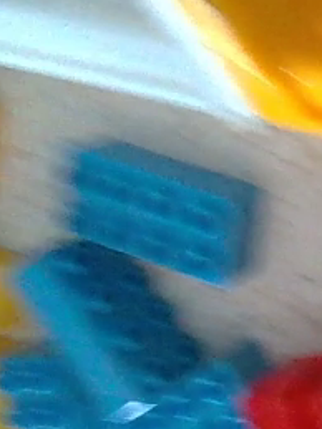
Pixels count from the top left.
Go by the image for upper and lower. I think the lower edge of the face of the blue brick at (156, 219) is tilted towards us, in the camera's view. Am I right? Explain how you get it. Normal (right, down, forward): (-0.63, 0.21, -0.75)
Result: No.
